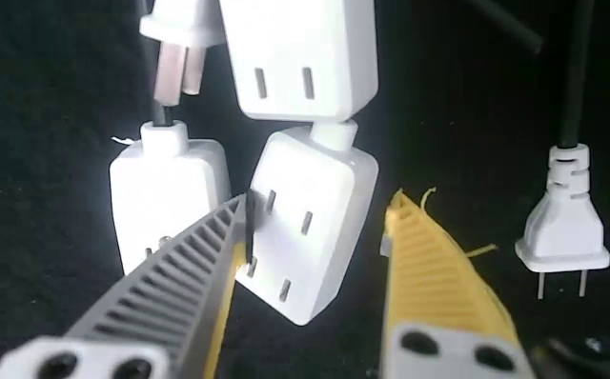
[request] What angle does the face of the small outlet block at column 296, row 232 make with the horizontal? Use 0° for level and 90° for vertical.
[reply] 25°
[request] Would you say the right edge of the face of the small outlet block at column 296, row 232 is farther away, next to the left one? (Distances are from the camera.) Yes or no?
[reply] No
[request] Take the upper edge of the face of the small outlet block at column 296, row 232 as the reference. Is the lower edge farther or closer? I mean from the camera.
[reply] Farther
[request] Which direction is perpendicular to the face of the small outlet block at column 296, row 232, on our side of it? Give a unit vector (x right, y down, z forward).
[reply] (-0.43, 0.30, -0.85)
